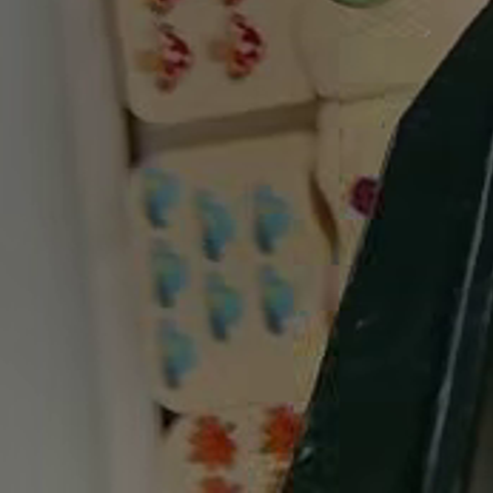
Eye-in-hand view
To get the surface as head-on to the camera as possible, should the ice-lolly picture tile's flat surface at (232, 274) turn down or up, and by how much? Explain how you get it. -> Normal (right, down, forward): x=-0.40, y=0.27, z=-0.88
Result: turn it 18° up
